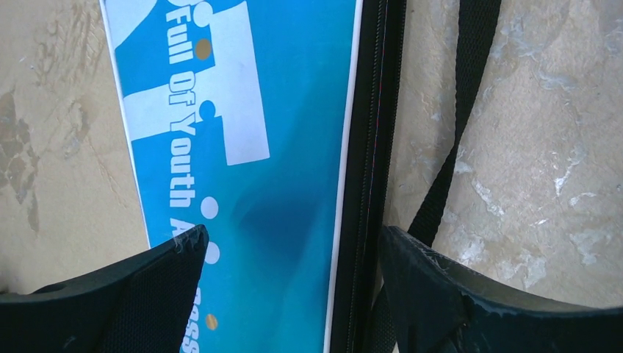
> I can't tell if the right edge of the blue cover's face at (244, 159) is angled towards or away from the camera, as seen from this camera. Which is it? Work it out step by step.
Normal (right, down, forward): x=-0.42, y=0.01, z=-0.91
Result: towards the camera
